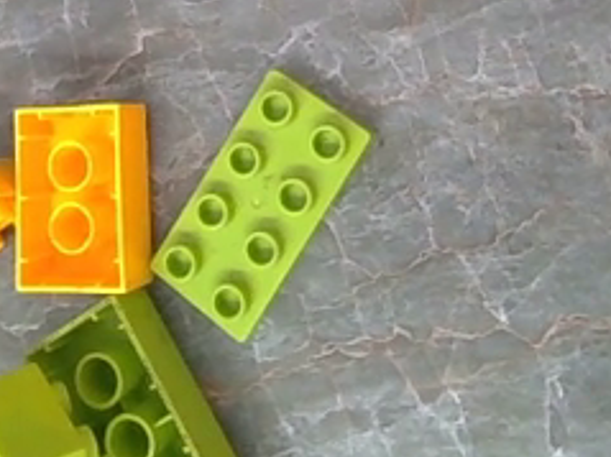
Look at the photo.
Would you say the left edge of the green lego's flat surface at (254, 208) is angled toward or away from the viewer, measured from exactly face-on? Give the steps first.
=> Normal (right, down, forward): [-0.24, 0.10, -0.97]
Result: Away
